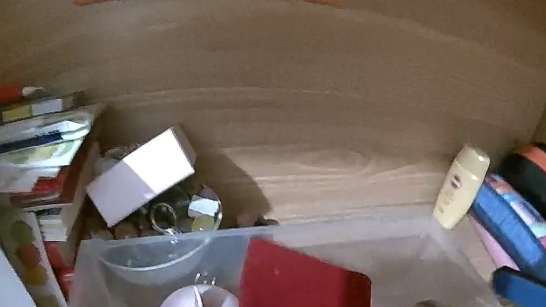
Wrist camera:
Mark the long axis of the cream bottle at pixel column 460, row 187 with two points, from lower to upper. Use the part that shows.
column 442, row 226 and column 477, row 148

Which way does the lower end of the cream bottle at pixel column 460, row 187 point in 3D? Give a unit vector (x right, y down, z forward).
x=-0.09, y=0.90, z=0.44

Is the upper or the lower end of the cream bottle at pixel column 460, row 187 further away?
The lower end

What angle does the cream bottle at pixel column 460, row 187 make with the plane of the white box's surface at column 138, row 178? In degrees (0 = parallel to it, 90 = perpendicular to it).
15°

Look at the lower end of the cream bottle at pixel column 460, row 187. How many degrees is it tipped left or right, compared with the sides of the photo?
24° left

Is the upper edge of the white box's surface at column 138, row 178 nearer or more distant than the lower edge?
Nearer

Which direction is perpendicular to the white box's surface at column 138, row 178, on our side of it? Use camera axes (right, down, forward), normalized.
x=0.22, y=0.19, z=-0.96

